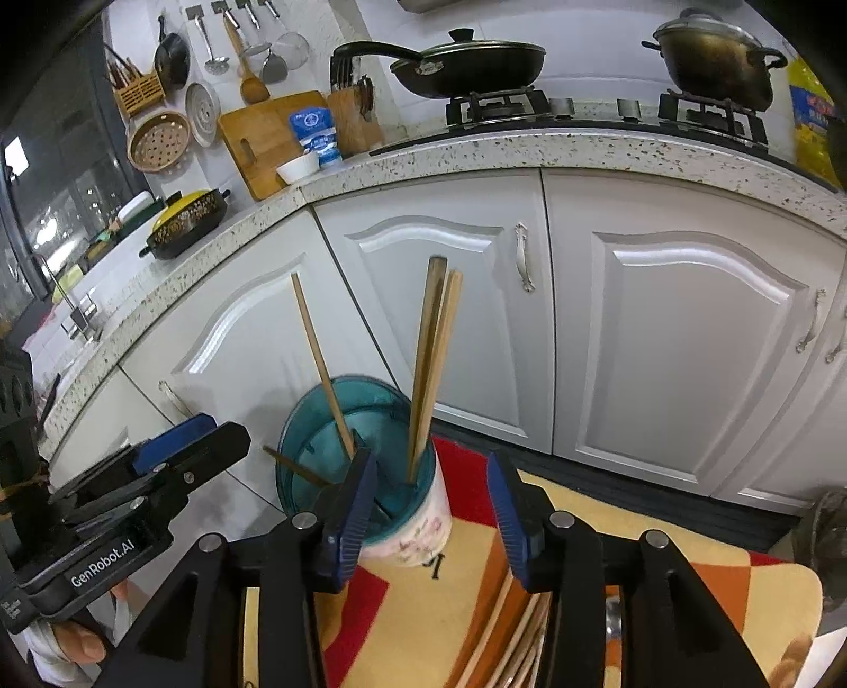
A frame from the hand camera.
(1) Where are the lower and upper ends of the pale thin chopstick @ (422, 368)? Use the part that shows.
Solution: (405, 481) and (439, 255)
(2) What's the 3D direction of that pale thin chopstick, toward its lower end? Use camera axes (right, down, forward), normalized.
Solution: [-0.12, 0.86, 0.50]
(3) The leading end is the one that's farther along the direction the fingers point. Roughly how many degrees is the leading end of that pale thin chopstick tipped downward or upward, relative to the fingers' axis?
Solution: Down by 69°.
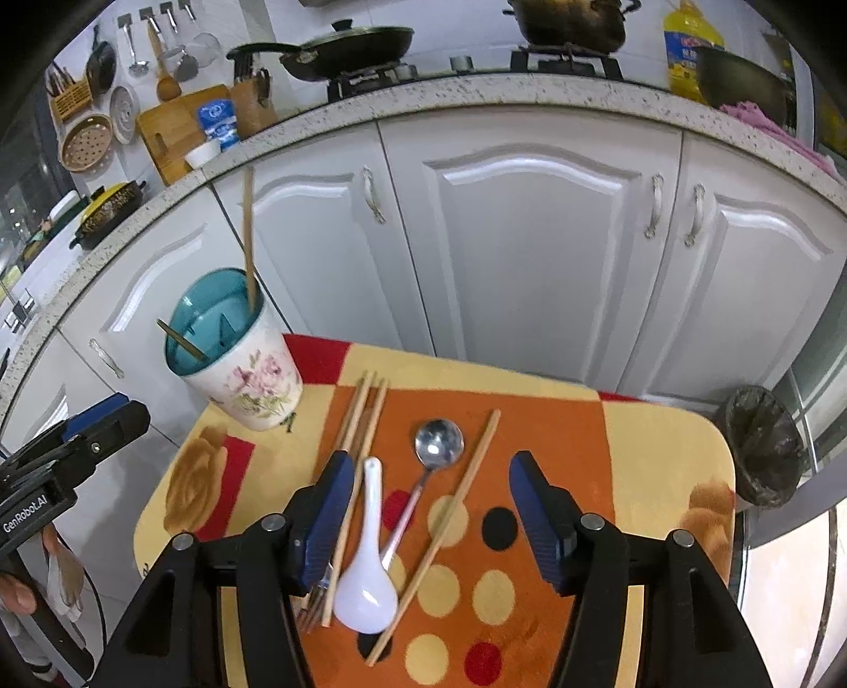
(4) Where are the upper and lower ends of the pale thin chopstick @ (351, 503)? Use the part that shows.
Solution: (385, 378) and (323, 626)
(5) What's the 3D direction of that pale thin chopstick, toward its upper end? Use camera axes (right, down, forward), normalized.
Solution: [0.16, -0.72, 0.68]
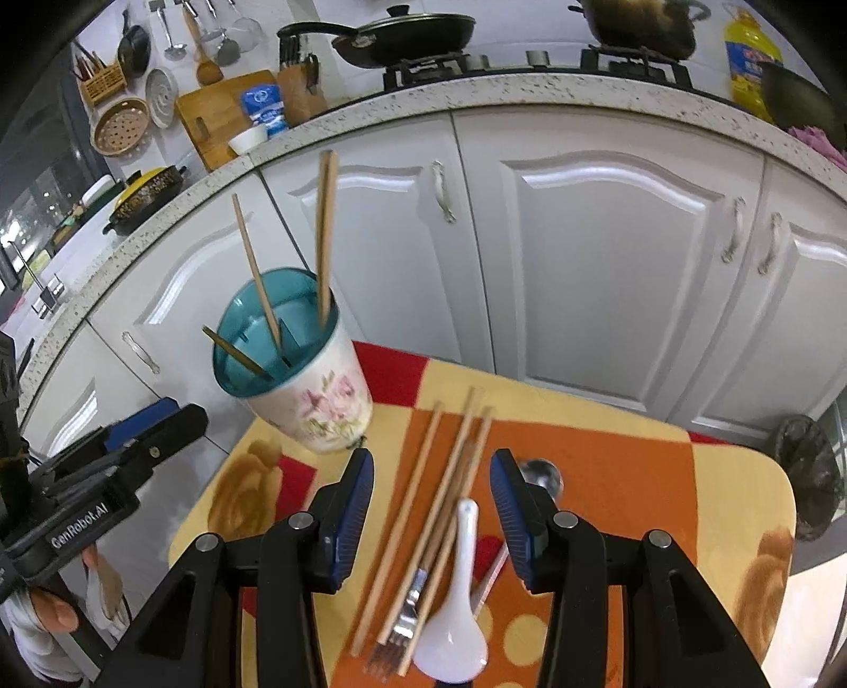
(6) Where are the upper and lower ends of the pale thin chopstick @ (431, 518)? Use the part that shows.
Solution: (478, 388) and (379, 644)
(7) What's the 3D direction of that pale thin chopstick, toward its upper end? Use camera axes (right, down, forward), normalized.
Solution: [0.35, -0.71, 0.61]
